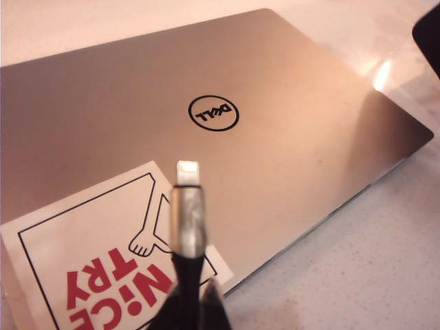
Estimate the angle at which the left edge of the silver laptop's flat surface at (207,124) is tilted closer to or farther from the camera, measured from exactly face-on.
Closer by 10°.
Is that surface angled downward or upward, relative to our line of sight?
Up.
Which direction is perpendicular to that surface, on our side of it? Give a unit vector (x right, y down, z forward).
(0.16, -0.59, -0.79)
